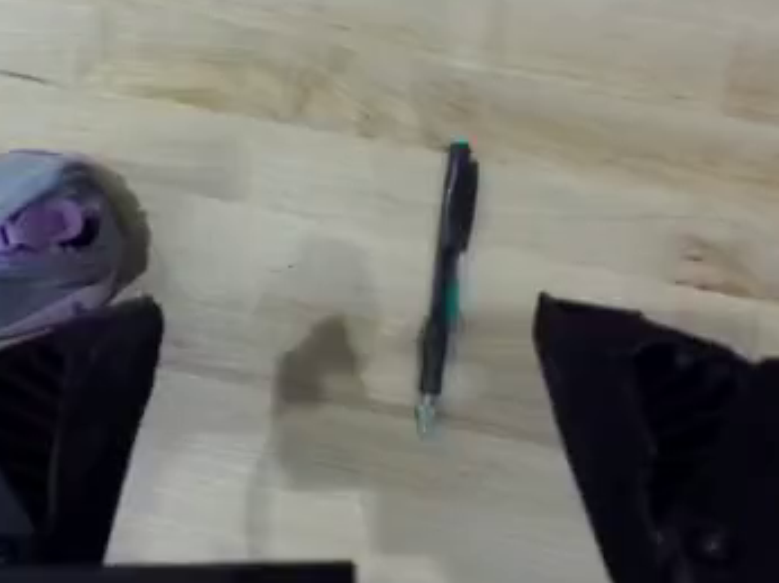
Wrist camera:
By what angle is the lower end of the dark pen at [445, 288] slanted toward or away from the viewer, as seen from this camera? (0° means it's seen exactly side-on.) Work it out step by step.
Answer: Ends: lower [422, 435]; upper [467, 143]
Axis, upper to lower (right, down, forward): (-0.16, 0.98, -0.12)
Result: Toward the viewer by 8 degrees
